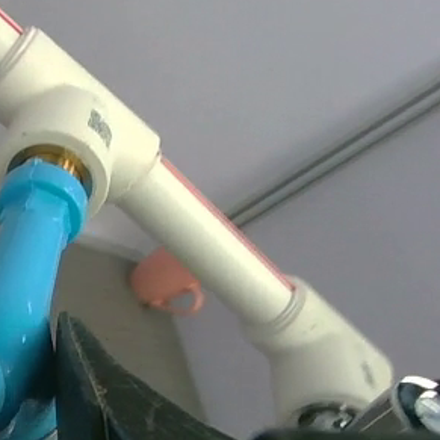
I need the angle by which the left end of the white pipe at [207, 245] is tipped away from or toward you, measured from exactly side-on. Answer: toward me by 30 deg
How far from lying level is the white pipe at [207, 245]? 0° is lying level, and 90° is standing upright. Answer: 2 deg
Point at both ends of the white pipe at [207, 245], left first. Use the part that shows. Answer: [140, 179] and [279, 316]
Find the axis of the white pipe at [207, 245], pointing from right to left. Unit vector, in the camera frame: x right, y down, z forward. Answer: x=-0.60, y=-0.64, z=-0.48
